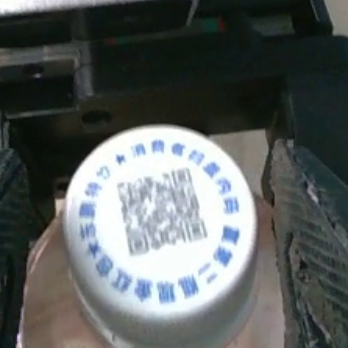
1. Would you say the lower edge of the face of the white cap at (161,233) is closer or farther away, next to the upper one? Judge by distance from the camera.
closer
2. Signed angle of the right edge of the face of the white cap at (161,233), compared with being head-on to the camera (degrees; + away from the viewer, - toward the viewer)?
-3
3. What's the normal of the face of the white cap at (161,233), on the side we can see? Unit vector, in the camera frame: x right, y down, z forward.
[-0.03, -0.28, -0.96]
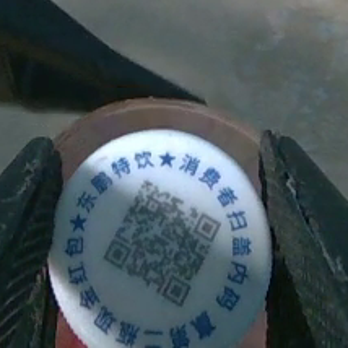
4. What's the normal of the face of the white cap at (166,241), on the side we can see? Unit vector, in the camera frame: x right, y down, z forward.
[-0.01, -0.03, -1.00]
